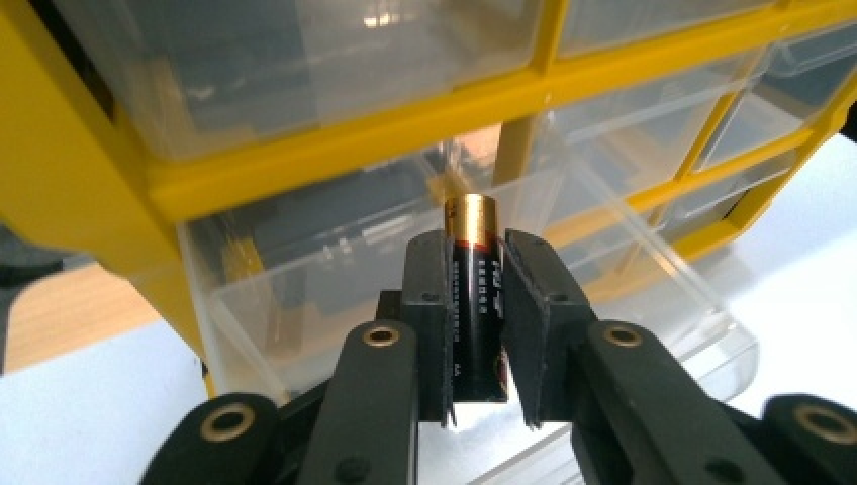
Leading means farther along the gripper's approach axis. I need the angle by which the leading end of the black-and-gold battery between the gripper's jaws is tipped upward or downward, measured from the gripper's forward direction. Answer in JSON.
{"direction": "up", "degrees": 50}

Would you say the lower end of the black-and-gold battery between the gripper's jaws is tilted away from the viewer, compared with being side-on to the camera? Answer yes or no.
no

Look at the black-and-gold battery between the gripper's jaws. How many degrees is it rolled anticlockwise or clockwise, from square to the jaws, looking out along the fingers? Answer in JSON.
{"direction": "anticlockwise", "degrees": 1}

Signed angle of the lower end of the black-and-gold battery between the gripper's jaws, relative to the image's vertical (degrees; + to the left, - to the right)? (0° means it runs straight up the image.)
-3

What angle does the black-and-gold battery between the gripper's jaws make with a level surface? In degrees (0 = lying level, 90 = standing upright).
17 degrees

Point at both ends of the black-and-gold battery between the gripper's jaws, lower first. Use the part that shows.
(482, 401) and (471, 194)

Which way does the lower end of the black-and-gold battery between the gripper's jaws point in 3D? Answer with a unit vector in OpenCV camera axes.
(0.01, 0.92, -0.38)

